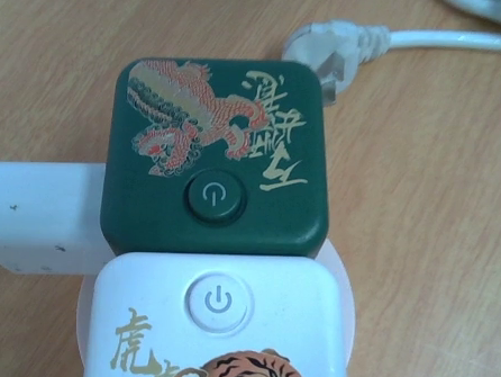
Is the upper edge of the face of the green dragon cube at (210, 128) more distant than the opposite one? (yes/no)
Yes.
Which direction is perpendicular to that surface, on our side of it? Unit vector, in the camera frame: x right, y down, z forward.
[0.05, -0.45, -0.89]
